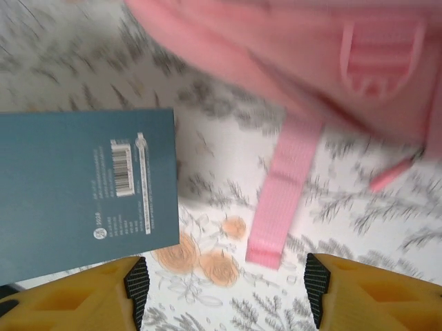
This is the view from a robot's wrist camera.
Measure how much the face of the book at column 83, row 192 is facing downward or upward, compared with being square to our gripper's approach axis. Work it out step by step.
Normal (right, down, forward): (0.43, 0.27, -0.86)
Fingers: (0.00, -0.42, 0.91)
Result: 7° upward

